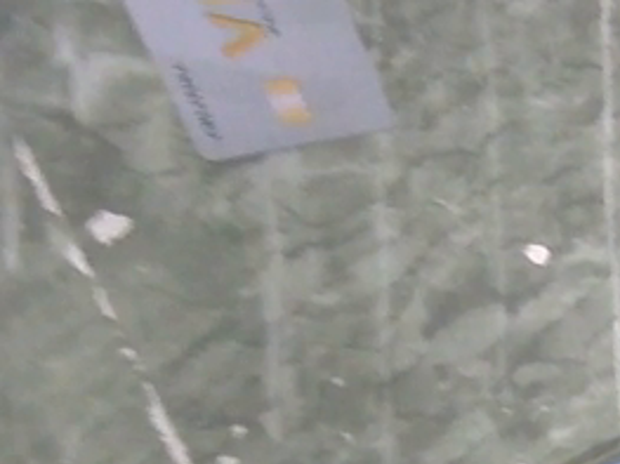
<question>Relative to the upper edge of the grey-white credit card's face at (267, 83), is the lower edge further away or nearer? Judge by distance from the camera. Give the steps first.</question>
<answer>Normal (right, down, forward): x=0.25, y=-0.31, z=-0.92
Result: Nearer.</answer>
